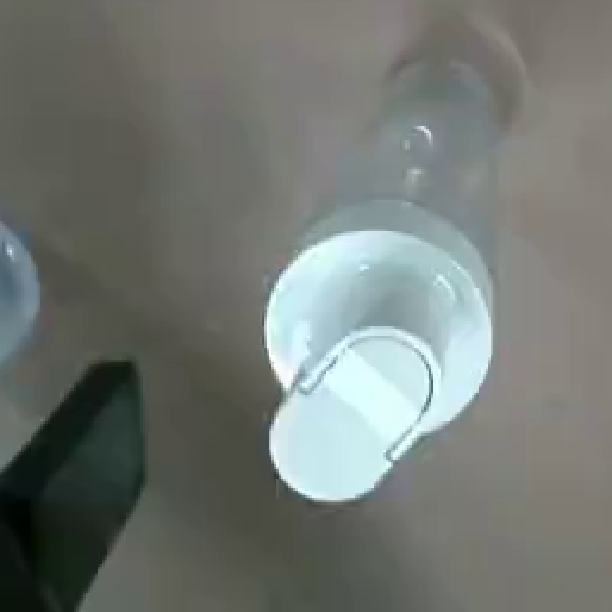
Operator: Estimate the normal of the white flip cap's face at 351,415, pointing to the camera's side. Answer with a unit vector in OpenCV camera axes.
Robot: x=-0.09, y=0.33, z=-0.94
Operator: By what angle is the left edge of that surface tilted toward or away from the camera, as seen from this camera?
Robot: away by 3°
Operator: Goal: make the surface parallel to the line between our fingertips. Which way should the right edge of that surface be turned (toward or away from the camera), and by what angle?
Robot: turn it toward the camera by 4°
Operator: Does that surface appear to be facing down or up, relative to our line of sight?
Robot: down
